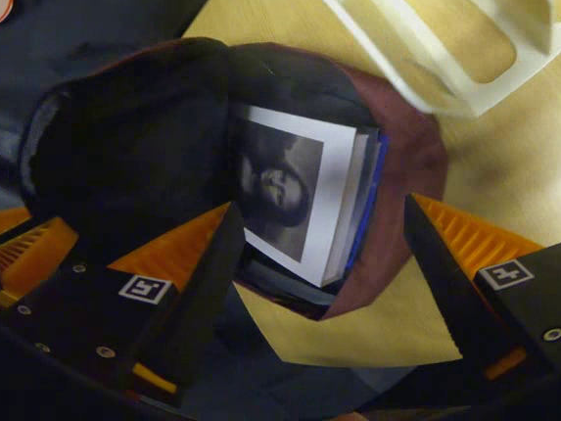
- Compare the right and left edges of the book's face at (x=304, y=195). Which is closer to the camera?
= the right edge
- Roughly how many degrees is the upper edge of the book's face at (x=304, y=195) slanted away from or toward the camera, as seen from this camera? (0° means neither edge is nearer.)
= 14° toward the camera
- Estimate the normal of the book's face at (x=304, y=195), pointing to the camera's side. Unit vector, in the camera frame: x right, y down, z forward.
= (-0.74, 0.20, -0.64)
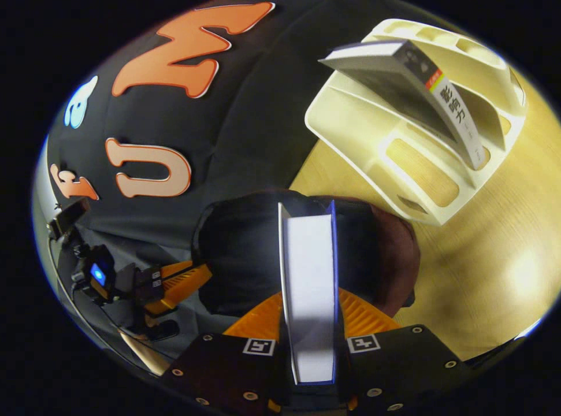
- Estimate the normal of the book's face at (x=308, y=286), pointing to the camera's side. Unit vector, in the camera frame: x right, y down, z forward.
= (-0.23, -0.28, -0.93)
